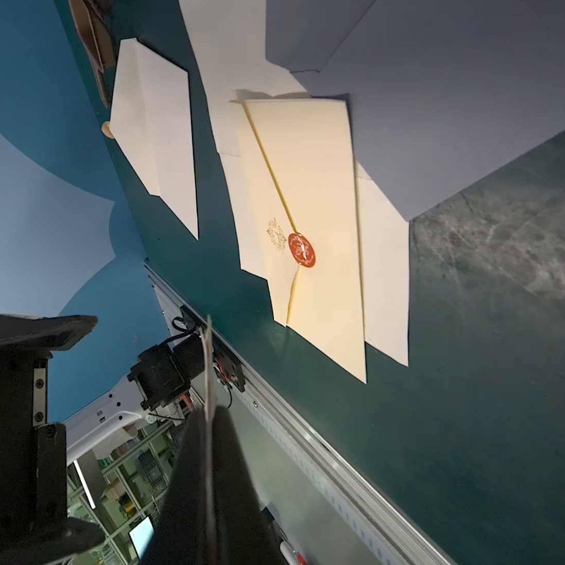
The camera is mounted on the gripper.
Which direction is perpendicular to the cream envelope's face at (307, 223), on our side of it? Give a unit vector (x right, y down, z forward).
(-0.72, 0.49, -0.49)
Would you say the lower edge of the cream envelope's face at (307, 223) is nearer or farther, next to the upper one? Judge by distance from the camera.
farther
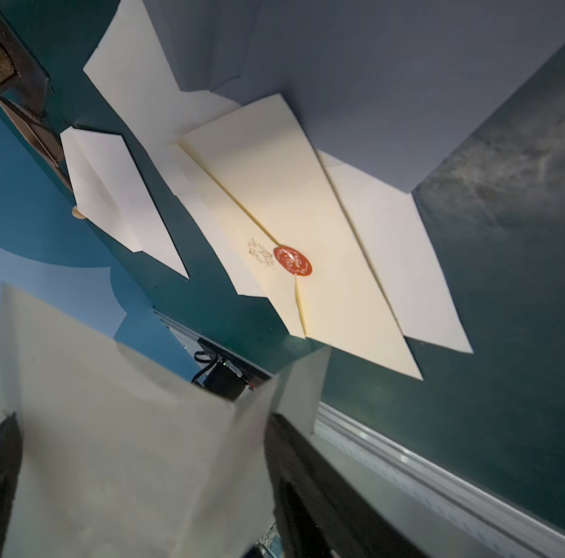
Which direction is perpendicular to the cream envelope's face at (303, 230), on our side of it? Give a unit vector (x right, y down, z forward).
(-0.52, 0.71, -0.46)
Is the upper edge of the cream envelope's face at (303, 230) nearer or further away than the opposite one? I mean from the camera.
nearer
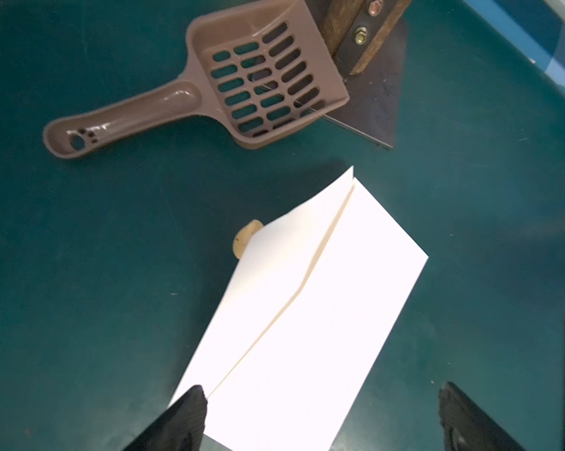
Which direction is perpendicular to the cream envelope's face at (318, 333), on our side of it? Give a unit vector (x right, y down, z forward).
(0.24, -0.13, -0.96)
